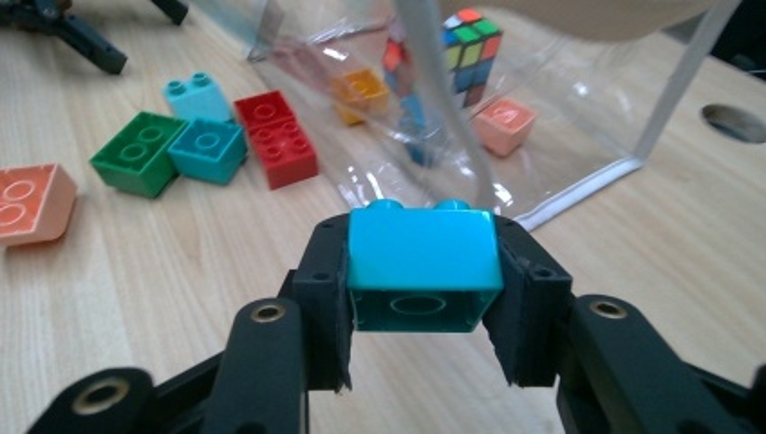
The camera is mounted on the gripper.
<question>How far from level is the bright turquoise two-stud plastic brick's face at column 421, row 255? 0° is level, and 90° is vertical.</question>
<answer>8°</answer>
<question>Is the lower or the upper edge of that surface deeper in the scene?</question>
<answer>the upper edge</answer>
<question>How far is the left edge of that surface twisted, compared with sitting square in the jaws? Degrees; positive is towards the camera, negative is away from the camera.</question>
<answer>-2</answer>
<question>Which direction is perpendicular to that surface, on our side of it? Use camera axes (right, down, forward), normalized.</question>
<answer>(-0.03, -0.53, -0.85)</answer>
